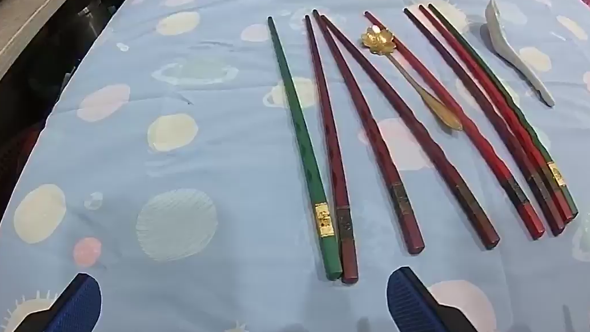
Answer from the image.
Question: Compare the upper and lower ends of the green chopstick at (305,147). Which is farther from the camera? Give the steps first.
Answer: Ends: upper (268,17); lower (336,279)
Axis, lower to upper (right, down, forward): [-0.17, -0.77, 0.61]
Result: the upper end

